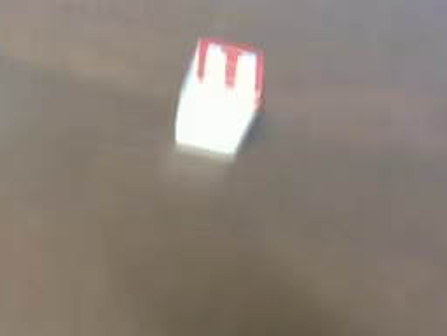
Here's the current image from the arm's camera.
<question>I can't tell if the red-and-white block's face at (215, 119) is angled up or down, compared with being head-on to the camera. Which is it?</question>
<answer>Down</answer>
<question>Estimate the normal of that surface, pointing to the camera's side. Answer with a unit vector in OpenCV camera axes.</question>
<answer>(-0.08, 0.72, -0.69)</answer>
